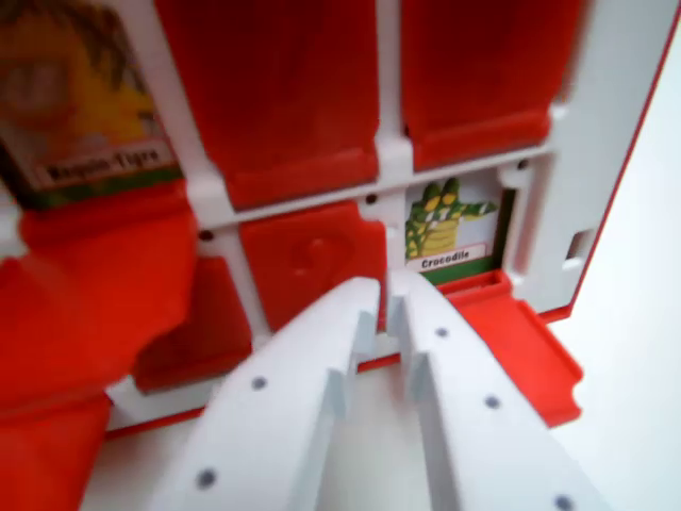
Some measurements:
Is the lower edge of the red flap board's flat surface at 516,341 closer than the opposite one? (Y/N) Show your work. Normal (right, down, forward): (-0.17, -0.73, -0.67)
Result: Y
